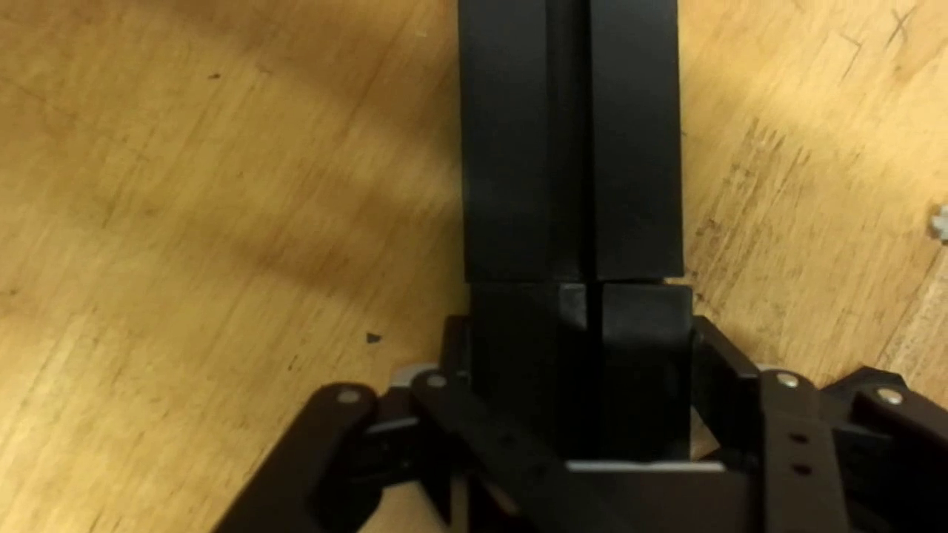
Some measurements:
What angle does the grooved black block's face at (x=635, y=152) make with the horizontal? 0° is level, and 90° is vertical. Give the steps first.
Normal (right, down, forward): (0.00, -0.05, -1.00)
Up: (0.01, -0.01, -1.00)
Result: 3 degrees
